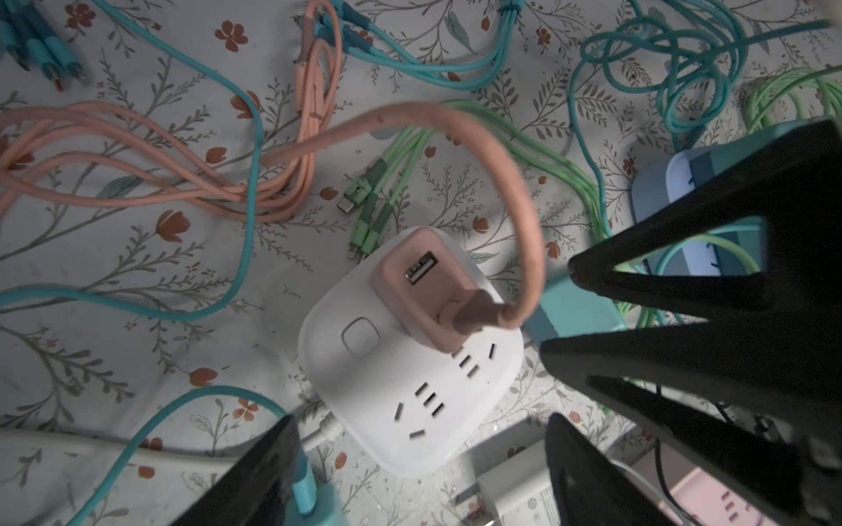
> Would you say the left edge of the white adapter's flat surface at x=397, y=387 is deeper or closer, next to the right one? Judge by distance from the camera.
closer
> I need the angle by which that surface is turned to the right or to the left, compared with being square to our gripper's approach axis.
to the right by 15°
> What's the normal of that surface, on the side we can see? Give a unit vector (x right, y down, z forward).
(0.23, -0.12, -0.97)
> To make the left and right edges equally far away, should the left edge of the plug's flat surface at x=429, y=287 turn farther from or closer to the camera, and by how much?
turn it farther from the camera by 14°
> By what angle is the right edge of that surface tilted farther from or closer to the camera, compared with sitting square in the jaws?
farther from the camera by 12°
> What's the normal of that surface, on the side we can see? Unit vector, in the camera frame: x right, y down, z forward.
(0.21, -0.15, -0.97)
